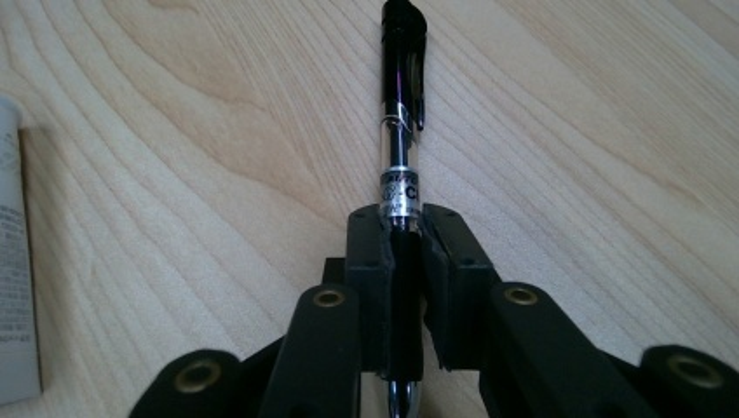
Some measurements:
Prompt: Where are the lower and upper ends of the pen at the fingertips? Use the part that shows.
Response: (410, 417) and (395, 0)

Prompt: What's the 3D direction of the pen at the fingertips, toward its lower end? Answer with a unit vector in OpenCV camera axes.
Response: x=0.00, y=0.95, z=-0.33

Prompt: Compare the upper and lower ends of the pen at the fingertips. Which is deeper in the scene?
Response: upper

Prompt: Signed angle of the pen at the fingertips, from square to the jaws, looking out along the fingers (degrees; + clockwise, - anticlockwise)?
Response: -1

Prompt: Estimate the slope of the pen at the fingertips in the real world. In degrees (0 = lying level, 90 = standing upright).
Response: 0°

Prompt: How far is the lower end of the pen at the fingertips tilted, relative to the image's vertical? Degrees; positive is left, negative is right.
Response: -2

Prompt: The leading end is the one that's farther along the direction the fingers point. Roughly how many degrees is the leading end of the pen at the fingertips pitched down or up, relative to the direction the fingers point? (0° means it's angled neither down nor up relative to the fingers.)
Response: 53° up

